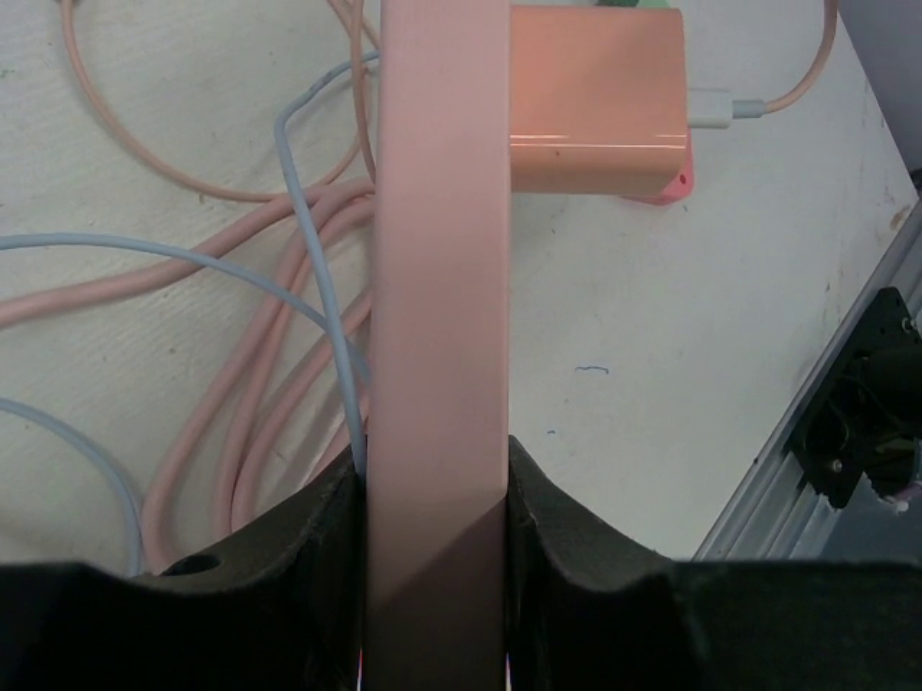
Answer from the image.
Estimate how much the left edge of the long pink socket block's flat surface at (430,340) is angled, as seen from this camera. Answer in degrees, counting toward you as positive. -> -4
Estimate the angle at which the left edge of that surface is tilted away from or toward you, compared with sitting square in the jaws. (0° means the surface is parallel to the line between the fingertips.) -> 1° away from me
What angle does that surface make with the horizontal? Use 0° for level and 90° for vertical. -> 30°
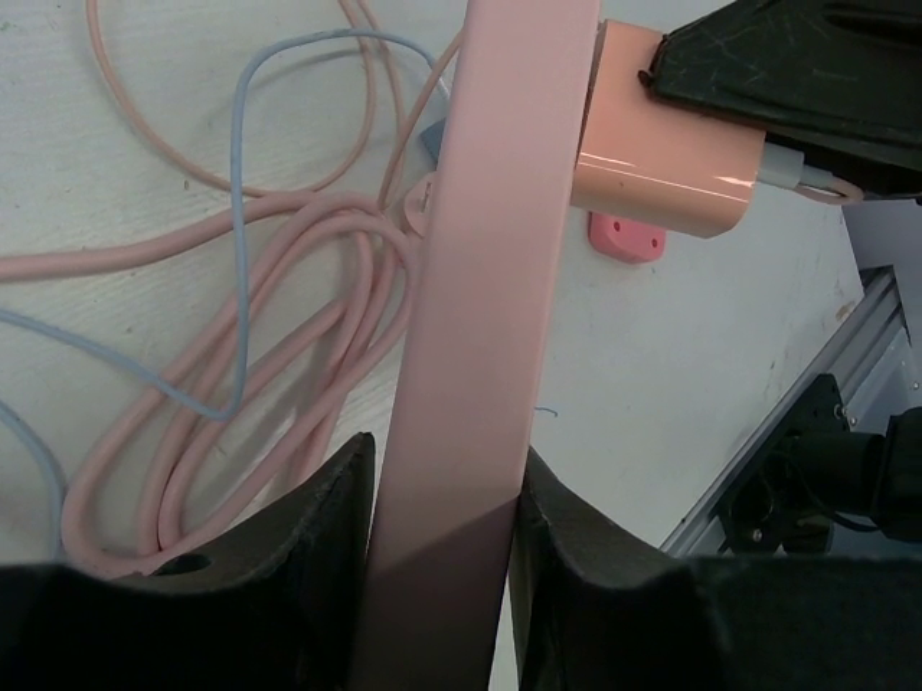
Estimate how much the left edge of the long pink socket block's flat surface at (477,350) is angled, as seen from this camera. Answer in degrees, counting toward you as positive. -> 5
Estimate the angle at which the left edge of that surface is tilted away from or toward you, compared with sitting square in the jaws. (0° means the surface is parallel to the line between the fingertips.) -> 3° toward me
